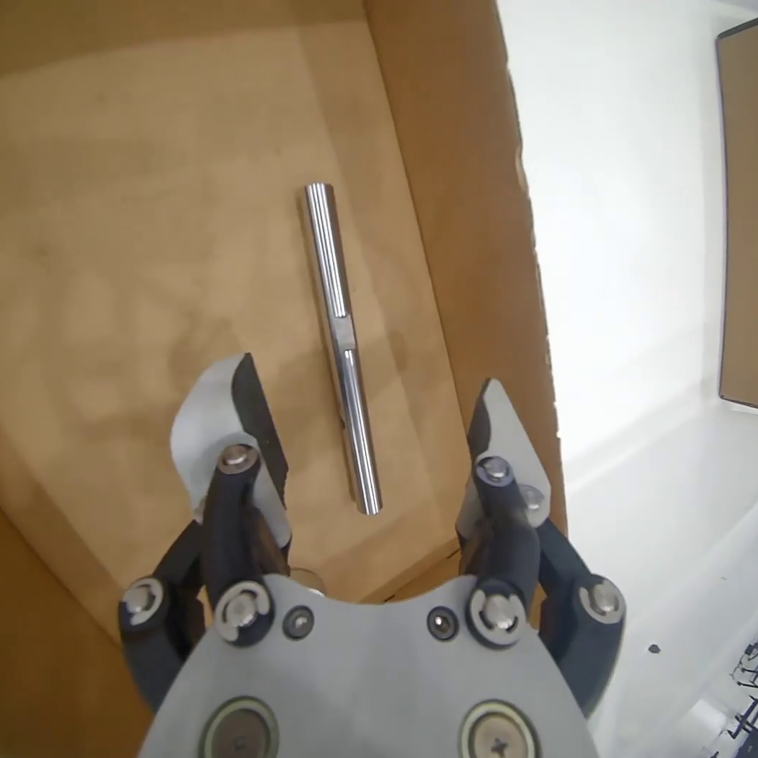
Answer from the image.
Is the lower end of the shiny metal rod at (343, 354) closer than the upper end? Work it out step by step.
Ends: lower (372, 515); upper (313, 183)
Axis, upper to lower (right, down, forward): [0.15, 0.95, 0.27]
Result: no
